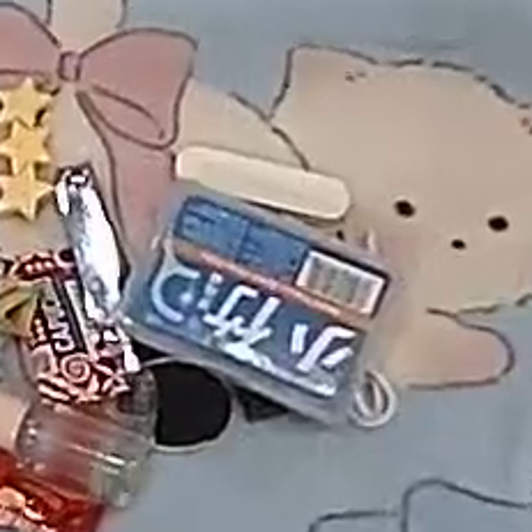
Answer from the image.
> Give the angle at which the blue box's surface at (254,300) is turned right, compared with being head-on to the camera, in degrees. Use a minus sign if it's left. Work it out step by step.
Normal (right, down, forward): [-0.01, -0.28, -0.96]
Result: -1
